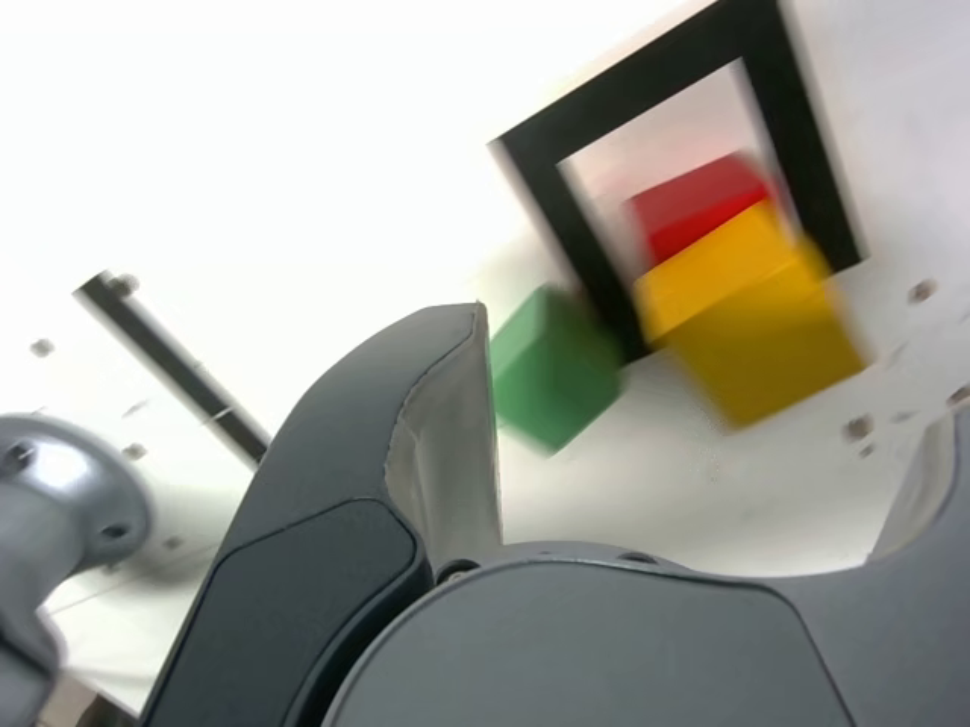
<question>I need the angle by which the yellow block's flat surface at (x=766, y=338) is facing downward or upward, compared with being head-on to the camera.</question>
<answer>Down by 30 degrees.</answer>
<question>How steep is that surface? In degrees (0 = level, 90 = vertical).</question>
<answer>3 degrees.</answer>
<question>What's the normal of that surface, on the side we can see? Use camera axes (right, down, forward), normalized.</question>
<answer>x=-0.14, y=0.52, z=-0.85</answer>
